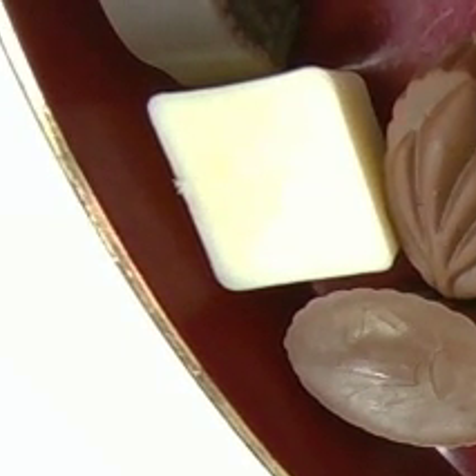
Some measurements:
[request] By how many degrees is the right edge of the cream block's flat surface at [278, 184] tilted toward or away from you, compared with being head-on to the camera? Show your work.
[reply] Normal (right, down, forward): (-0.47, 0.31, -0.83)
Result: 27° toward me.
